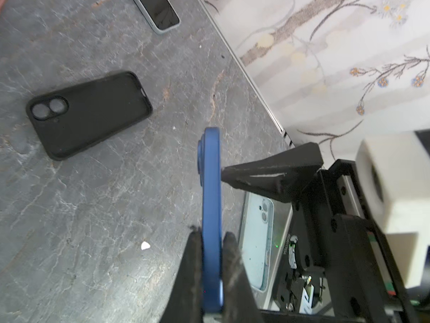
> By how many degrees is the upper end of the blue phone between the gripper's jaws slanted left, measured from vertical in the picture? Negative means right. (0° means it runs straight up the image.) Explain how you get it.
Ends: upper [209, 127]; lower [214, 313]
Result: 2
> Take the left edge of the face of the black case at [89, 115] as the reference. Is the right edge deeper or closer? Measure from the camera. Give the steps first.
Normal (right, down, forward): x=0.70, y=-0.18, z=-0.70
Result: Deeper.
